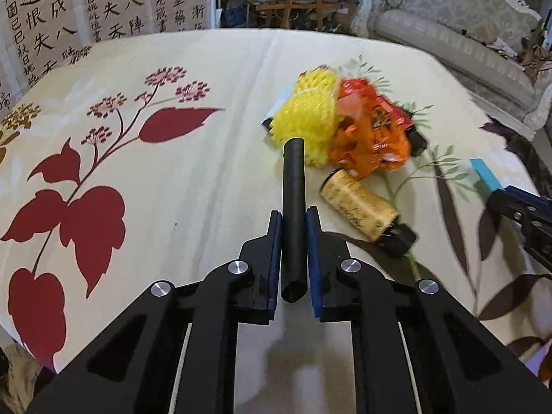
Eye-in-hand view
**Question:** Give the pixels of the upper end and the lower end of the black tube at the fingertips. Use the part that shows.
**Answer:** (294, 138) and (294, 302)

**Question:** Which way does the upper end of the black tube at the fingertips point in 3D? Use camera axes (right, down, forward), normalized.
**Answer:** [0.05, -0.84, 0.55]

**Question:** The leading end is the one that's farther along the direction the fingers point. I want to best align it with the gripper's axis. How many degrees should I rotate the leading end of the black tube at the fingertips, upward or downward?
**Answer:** Turn it down by 30 degrees

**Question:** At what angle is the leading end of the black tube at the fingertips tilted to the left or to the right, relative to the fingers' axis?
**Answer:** Right by 1 degree

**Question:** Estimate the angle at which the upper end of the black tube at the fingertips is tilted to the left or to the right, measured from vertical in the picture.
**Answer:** 0 degrees

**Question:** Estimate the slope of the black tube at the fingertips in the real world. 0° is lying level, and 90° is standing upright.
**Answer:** 1 degree

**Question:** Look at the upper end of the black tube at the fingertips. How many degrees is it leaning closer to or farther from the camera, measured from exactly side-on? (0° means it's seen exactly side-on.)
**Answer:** Farther by 34 degrees

